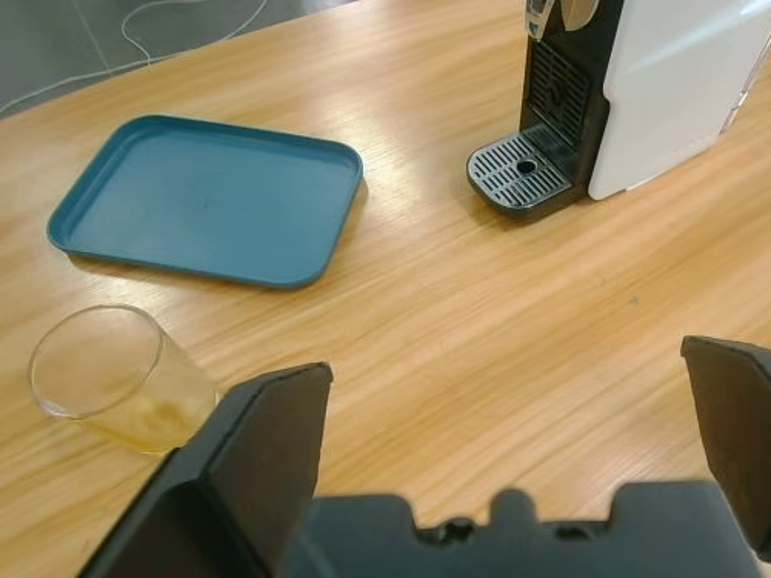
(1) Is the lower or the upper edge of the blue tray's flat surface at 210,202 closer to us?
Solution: Lower
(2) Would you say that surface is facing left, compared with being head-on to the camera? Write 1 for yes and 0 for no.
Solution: 1
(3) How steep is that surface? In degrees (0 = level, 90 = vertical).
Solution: 0°
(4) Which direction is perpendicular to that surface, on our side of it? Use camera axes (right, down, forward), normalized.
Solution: x=-0.13, y=-0.60, z=-0.79
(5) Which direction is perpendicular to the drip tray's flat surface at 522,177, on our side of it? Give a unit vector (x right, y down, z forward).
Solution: x=-0.13, y=-0.59, z=-0.80
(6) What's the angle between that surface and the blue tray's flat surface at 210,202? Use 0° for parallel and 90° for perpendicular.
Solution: 0°
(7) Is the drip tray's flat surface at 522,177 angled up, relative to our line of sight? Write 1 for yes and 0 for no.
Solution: 1
